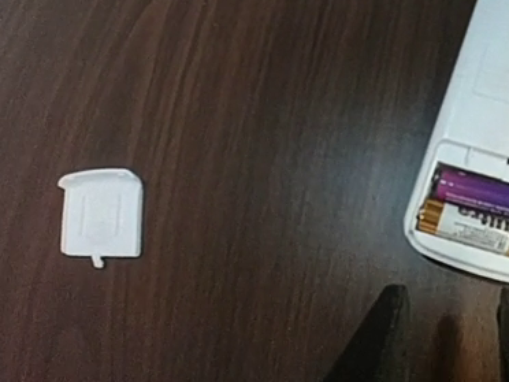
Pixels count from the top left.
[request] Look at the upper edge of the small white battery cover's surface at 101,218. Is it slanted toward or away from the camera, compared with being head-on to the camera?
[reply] Away from the camera
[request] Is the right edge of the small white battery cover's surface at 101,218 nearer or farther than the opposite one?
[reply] Nearer
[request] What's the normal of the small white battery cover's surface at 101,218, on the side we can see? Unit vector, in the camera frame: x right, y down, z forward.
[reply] x=-0.45, y=-0.19, z=-0.87
